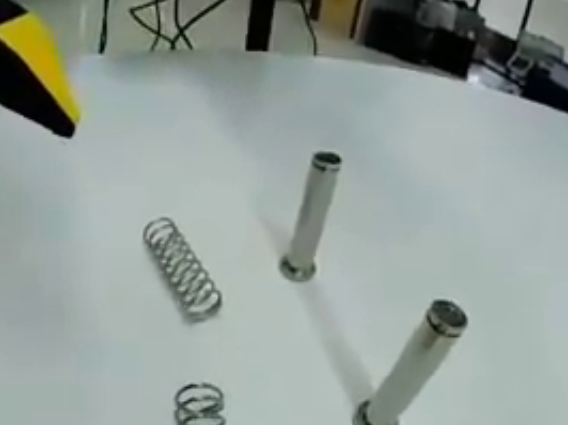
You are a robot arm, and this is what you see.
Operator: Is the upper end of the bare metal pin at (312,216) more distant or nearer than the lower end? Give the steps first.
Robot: Ends: upper (328,151); lower (294,281)
Axis, lower to upper (right, down, forward): x=0.18, y=-0.81, z=-0.56
Result: nearer
